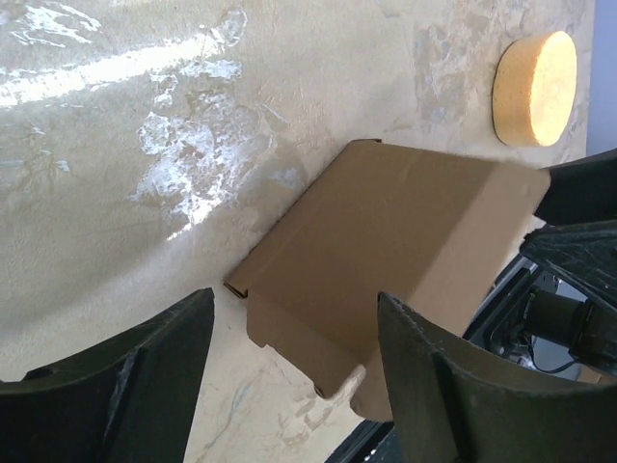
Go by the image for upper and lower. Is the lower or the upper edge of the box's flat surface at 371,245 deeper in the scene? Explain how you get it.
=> Normal (right, down, forward): x=-0.42, y=-0.64, z=-0.65
Result: Upper.
